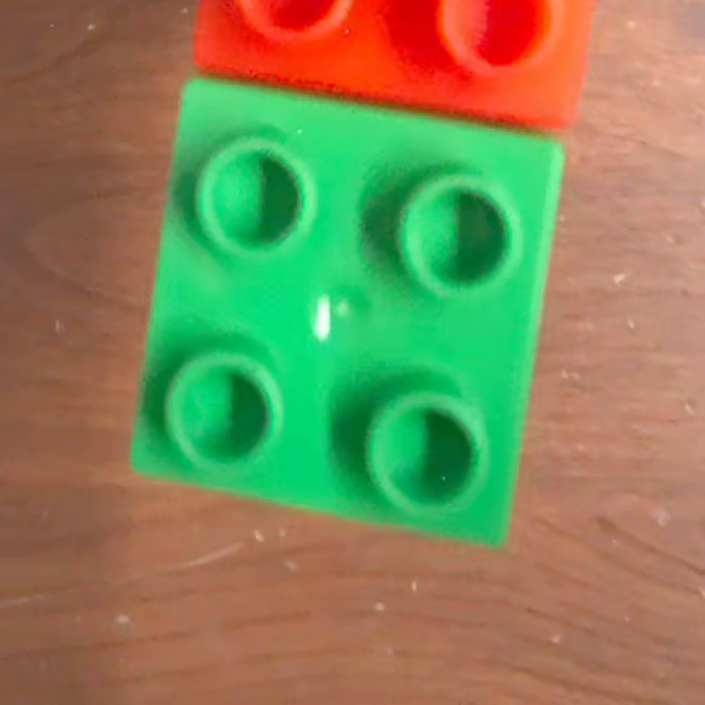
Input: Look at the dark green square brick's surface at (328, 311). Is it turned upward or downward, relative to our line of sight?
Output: down
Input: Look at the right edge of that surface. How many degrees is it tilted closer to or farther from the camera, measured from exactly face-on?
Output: closer by 4 degrees
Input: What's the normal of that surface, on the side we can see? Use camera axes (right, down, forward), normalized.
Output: (-0.04, 0.35, -0.94)
